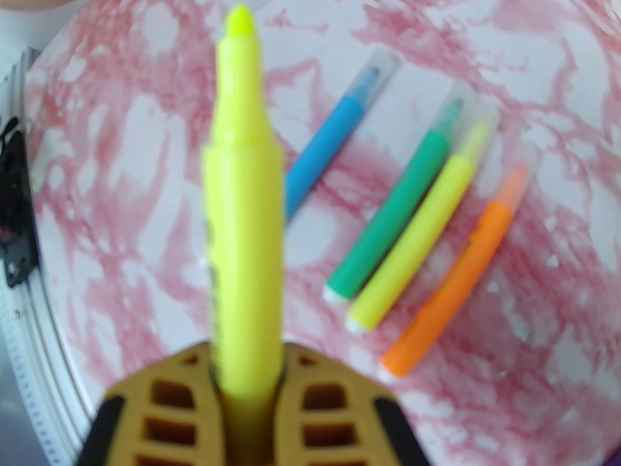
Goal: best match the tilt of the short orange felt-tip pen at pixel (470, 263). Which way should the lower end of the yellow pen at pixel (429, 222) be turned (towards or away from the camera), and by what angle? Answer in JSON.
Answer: {"turn": "towards", "degrees": 3}
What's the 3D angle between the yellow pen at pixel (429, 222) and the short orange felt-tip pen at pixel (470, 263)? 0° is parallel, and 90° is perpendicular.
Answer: 3°.
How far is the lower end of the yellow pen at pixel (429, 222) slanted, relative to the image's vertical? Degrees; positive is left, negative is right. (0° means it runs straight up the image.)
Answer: 32
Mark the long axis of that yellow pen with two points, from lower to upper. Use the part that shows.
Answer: (351, 331) and (491, 105)
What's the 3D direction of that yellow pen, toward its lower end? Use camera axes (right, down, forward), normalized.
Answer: [-0.58, 0.81, 0.03]
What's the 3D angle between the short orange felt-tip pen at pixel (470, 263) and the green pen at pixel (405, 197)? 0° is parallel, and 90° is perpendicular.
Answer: 2°.
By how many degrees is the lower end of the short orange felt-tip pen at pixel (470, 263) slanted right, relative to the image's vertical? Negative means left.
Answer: -32
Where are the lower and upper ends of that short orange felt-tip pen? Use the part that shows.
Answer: (389, 372) and (531, 143)
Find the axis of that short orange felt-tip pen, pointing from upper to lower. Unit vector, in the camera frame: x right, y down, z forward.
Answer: [-0.60, 0.80, -0.02]
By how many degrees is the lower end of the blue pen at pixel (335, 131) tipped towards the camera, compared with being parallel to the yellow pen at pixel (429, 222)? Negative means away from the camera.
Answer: 1
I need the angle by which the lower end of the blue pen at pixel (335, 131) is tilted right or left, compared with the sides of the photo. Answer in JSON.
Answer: {"direction": "left", "degrees": 35}
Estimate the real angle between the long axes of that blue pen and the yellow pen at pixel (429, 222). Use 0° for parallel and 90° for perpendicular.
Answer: 1°.
